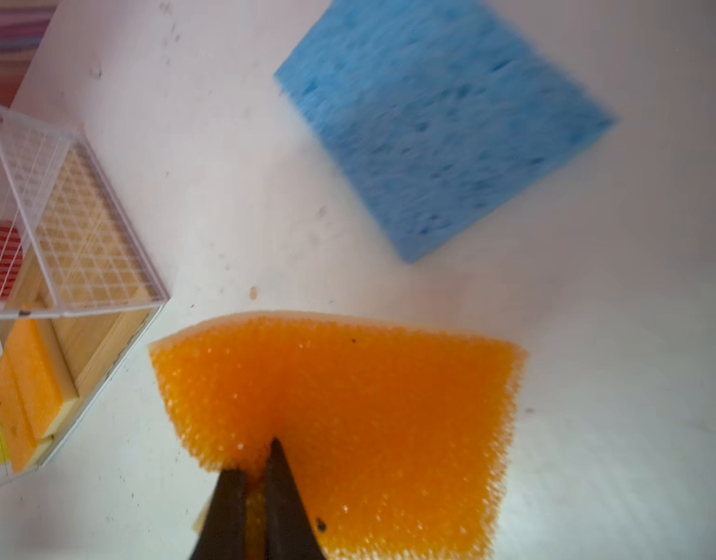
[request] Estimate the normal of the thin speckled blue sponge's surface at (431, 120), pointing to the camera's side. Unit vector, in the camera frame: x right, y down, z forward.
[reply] x=-0.29, y=0.03, z=-0.96
